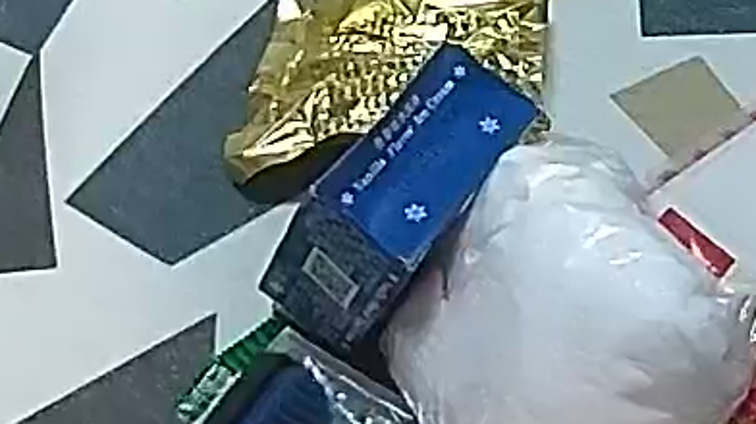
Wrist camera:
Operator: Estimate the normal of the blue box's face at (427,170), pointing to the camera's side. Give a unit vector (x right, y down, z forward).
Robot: [0.18, -0.48, -0.86]
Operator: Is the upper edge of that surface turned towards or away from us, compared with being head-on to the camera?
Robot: away from us
